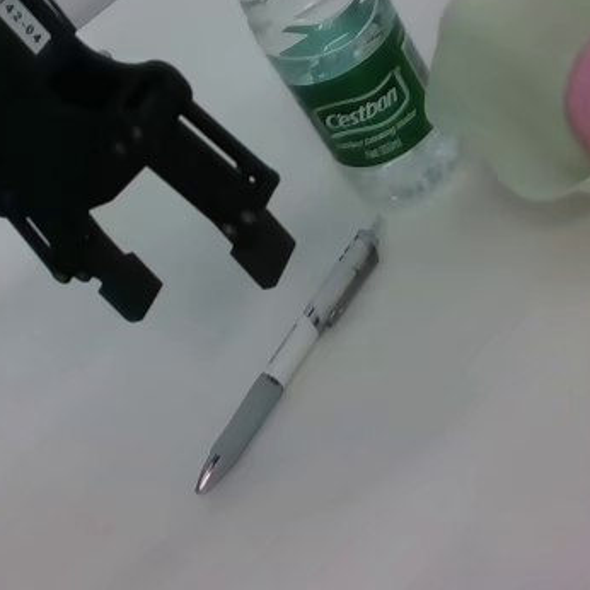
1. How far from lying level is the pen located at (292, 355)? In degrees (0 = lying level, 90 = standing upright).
0 degrees
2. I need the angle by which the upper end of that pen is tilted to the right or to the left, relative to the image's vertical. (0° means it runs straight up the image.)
Right by 35 degrees
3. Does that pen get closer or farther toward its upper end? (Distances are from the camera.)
Farther
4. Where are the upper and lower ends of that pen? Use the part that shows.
(384, 222) and (197, 492)
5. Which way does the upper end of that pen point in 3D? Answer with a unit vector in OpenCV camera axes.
x=0.55, y=-0.77, z=0.32
